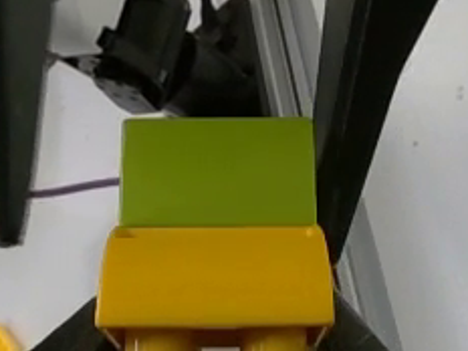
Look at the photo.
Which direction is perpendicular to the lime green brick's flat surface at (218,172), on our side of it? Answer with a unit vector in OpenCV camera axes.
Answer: [-0.02, -0.41, -0.91]
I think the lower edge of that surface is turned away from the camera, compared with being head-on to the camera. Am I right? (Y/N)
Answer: N
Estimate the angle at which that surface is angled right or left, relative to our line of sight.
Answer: 2° left.
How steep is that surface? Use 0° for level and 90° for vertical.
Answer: 45°.
